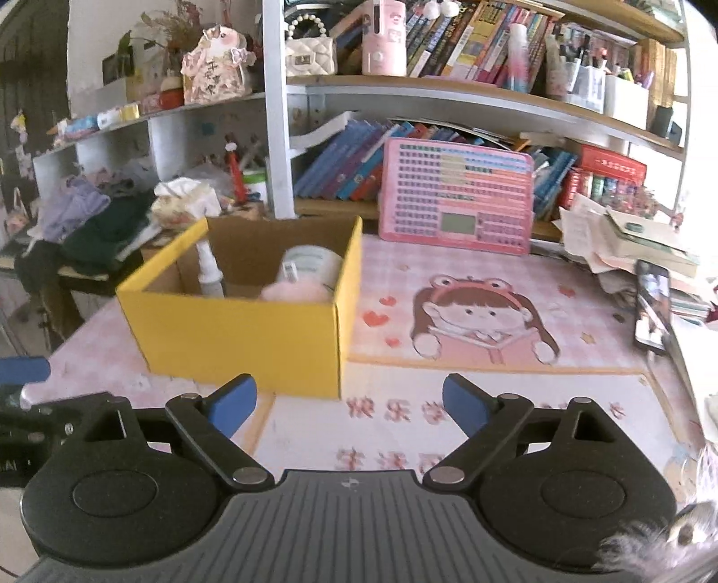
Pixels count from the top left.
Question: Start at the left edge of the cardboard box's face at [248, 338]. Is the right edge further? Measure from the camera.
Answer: no

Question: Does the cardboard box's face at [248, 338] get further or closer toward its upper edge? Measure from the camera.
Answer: closer

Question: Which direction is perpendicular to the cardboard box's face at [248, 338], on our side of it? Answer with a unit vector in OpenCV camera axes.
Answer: x=-0.09, y=0.54, z=-0.84

